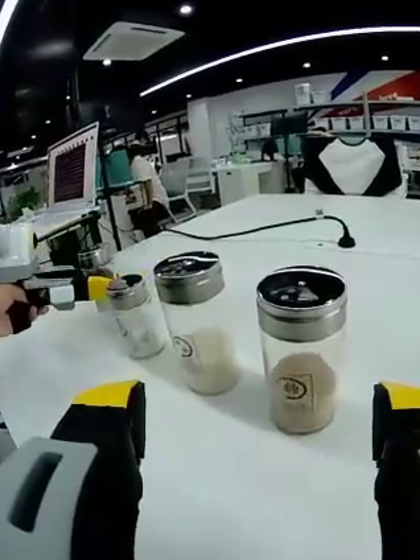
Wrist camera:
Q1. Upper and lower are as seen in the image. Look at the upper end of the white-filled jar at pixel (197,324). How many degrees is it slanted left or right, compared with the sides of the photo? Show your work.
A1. Ends: upper (182,253); lower (216,394)
Result: 14 degrees left

